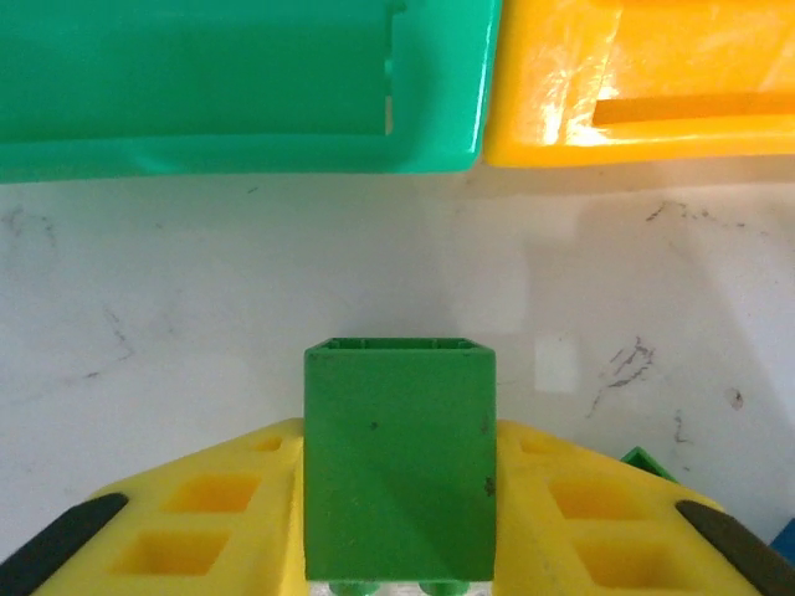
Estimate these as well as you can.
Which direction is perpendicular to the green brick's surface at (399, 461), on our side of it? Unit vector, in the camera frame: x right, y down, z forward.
[0.01, -0.08, -1.00]
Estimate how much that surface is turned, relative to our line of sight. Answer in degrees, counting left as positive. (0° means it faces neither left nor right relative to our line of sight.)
-1
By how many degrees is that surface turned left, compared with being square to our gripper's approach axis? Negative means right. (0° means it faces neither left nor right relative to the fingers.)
-1
